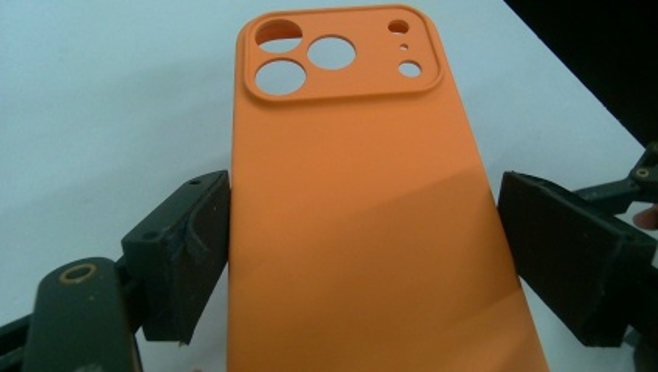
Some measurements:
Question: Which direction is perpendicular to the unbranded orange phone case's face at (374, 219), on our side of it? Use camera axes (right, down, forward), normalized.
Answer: x=0.00, y=-0.39, z=-0.92

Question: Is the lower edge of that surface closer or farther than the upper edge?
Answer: Closer.

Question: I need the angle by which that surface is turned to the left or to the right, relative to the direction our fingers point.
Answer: 0 degrees.

